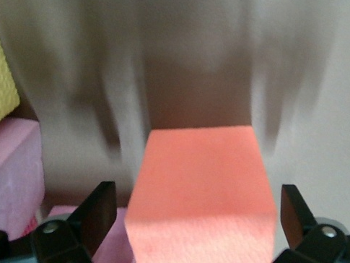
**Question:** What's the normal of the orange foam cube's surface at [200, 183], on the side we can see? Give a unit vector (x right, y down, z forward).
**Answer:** x=-0.11, y=-0.83, z=-0.55

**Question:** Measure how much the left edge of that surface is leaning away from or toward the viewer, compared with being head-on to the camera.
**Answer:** 6 deg away

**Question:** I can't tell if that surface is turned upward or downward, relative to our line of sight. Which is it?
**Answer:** up

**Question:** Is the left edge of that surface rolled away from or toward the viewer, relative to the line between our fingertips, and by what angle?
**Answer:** 1 deg away

